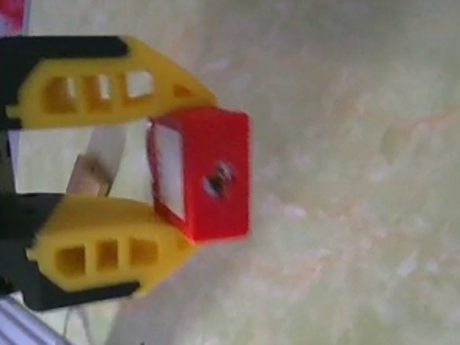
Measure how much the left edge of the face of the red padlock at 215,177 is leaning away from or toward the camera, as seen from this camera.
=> 19° toward the camera
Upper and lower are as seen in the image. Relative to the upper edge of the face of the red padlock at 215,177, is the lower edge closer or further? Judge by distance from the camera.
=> further
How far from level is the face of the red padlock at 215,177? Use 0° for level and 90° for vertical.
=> 67°
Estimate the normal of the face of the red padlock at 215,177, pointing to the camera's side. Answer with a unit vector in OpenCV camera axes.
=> [0.34, 0.15, -0.93]
